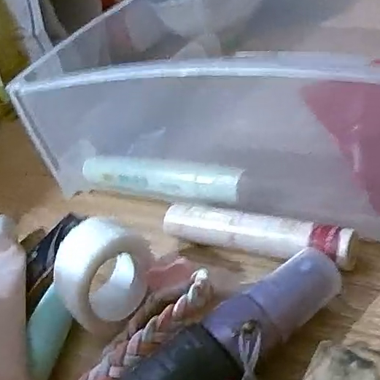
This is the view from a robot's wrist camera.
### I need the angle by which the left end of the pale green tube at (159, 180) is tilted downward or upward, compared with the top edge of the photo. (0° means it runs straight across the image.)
6° upward

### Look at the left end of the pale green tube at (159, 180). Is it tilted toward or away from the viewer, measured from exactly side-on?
Away from the viewer

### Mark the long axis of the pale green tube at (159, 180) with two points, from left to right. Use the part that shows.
(79, 172) and (240, 190)

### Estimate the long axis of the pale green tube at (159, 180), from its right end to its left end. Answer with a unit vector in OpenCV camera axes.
[-0.75, -0.10, 0.65]

